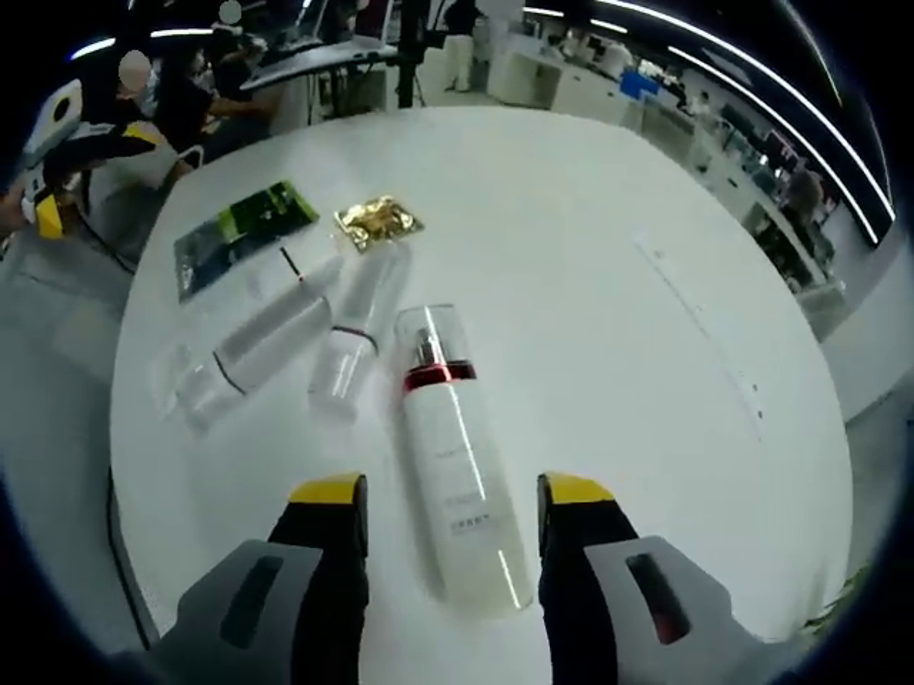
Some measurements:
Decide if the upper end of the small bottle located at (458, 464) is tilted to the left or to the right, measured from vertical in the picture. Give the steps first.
Ends: upper (427, 305); lower (491, 618)
Result: left

